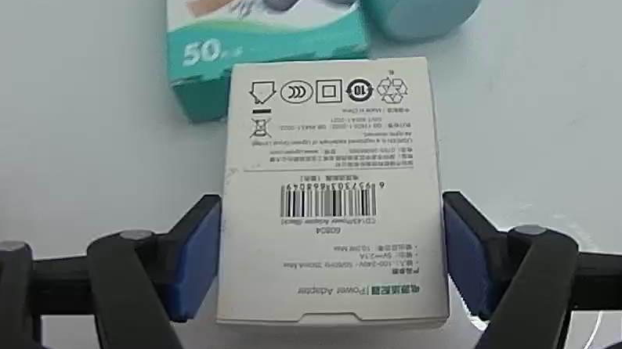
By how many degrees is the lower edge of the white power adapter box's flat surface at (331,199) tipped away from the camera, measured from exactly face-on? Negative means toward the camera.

-19

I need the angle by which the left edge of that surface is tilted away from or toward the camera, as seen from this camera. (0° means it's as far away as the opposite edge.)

3° away

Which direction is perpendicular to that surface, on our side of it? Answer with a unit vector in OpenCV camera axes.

(-0.08, -0.36, -0.93)

